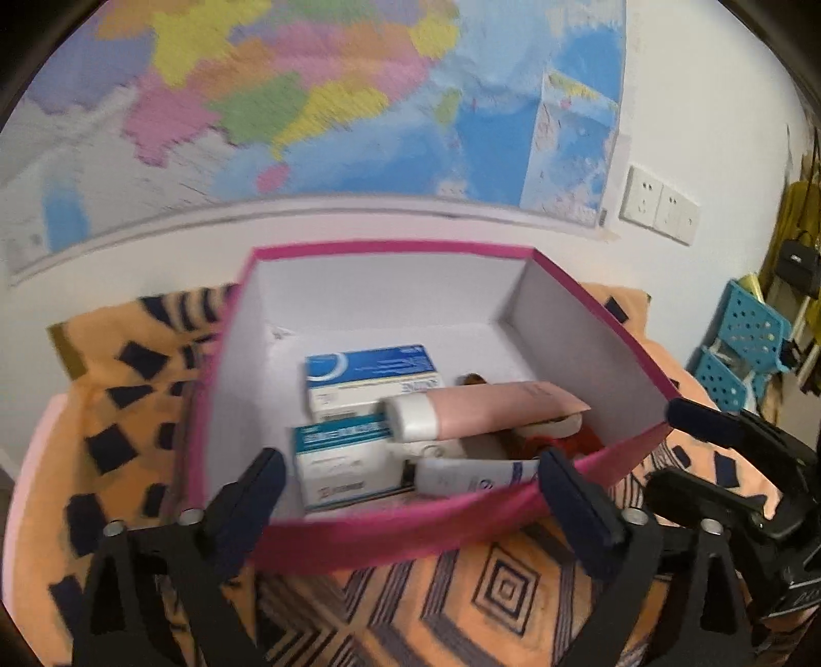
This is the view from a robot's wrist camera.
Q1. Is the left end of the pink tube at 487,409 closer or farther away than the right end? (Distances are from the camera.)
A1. closer

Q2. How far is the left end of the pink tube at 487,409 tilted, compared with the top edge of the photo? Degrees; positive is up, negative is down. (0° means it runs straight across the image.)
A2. -7

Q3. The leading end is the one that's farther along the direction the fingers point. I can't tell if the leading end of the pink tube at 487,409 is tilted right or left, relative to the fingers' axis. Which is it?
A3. right

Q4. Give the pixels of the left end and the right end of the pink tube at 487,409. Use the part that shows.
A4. 386,419 and 588,396

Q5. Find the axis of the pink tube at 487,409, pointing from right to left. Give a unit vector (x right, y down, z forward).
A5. x=-0.94, y=-0.01, z=-0.33

